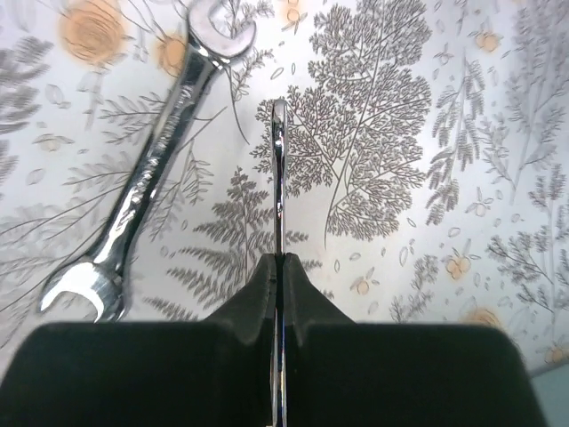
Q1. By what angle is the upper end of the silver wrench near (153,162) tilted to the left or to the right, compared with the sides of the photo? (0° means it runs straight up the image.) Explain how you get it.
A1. Ends: upper (231,6); lower (76,322)
Result: right by 26 degrees

